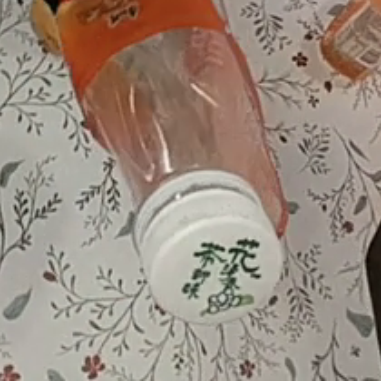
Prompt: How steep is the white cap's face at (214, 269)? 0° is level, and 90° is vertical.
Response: 42°

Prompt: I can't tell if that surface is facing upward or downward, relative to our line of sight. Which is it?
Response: Downward

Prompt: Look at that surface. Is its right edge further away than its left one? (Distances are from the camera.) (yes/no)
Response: Yes

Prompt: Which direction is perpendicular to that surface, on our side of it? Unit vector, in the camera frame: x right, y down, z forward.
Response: x=0.18, y=0.45, z=-0.88

